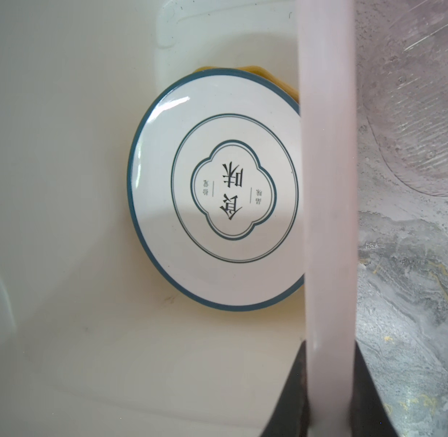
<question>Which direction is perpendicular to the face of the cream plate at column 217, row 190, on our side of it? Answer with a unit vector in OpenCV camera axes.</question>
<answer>x=-0.57, y=0.17, z=-0.81</answer>
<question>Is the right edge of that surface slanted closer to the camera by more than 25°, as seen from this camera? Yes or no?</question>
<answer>yes</answer>
